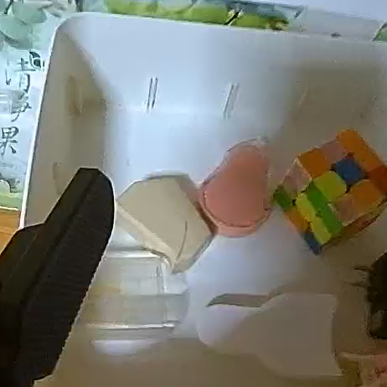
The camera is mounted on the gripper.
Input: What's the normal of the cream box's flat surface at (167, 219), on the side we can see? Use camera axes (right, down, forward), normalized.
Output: [0.19, -0.46, -0.87]
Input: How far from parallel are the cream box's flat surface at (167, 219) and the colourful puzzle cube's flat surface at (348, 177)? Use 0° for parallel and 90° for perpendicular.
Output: 4 degrees.
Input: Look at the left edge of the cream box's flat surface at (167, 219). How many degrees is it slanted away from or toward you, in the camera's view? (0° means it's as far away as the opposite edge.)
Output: Toward by 10 degrees.
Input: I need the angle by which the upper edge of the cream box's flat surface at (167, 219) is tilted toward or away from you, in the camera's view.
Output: Away by 25 degrees.
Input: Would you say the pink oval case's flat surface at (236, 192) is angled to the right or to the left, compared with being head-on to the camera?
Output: Right.
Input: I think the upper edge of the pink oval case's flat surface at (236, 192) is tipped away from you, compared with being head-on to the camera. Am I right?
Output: Yes.
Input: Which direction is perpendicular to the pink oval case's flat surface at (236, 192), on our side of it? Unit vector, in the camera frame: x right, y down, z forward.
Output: [0.16, -0.39, -0.91]
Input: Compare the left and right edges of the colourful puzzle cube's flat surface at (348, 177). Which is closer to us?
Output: Left.
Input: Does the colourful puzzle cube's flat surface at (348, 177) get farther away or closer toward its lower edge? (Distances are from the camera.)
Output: Closer.
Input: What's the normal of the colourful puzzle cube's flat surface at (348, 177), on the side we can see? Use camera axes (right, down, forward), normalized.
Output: [0.13, -0.47, -0.87]
